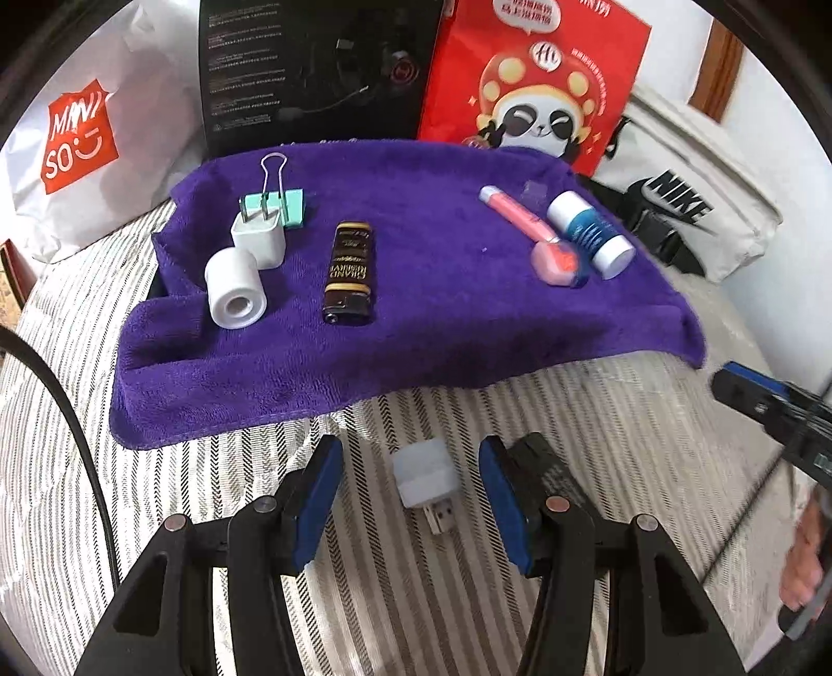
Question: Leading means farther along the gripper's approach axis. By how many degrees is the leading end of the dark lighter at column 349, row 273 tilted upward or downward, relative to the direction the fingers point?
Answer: Up by 44 degrees.

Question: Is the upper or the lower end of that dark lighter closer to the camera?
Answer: Lower.

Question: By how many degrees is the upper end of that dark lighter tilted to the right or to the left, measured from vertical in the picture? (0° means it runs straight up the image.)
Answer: Right by 6 degrees.

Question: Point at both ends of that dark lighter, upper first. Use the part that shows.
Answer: column 356, row 221 and column 344, row 325

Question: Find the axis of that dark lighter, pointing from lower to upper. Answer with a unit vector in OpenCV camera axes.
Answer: x=-0.06, y=-0.82, z=0.57

